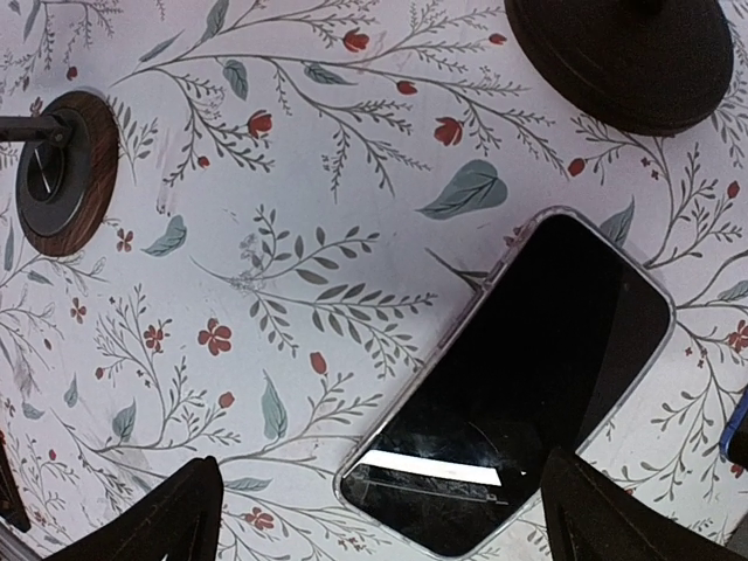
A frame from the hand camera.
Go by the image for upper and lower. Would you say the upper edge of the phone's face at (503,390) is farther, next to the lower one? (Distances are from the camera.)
No
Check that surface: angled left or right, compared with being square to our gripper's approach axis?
Left
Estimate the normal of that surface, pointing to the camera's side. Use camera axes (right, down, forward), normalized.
[-0.15, 0.09, -0.99]
